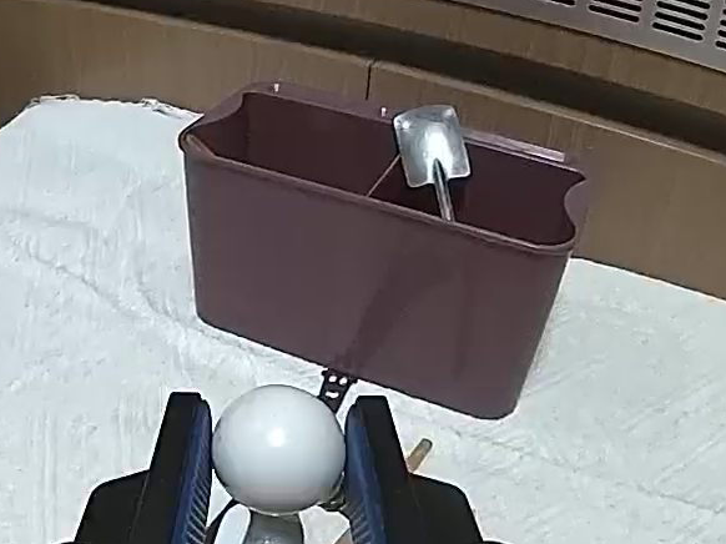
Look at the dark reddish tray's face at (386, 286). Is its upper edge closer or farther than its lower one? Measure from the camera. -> closer
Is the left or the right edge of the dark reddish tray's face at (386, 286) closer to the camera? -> right
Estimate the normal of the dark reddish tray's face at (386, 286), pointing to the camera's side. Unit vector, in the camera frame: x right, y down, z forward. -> x=-0.35, y=0.55, z=-0.76
